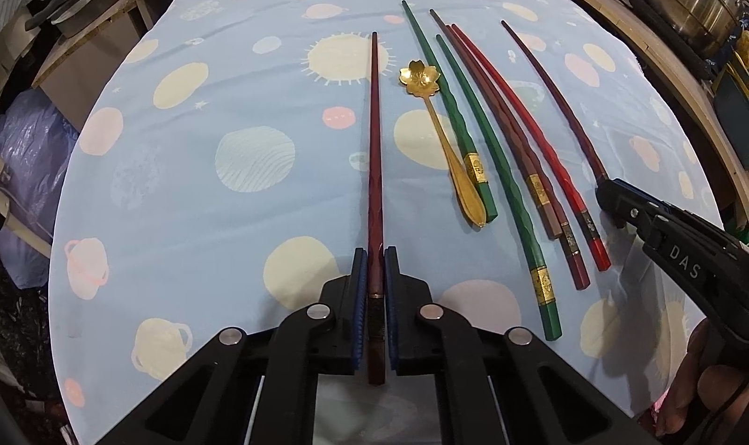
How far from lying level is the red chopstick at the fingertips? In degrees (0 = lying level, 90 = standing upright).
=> 2°
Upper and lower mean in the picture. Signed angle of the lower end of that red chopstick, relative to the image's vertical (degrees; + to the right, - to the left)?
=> 0
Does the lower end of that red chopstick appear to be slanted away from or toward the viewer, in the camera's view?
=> Toward
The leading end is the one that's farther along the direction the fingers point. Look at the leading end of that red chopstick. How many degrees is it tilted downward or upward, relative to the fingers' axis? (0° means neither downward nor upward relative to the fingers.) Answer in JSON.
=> {"direction": "up", "degrees": 42}
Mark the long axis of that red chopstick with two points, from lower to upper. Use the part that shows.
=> x=376, y=385 and x=374, y=32
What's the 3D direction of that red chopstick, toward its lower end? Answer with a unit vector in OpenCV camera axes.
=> [0.00, 0.91, -0.41]
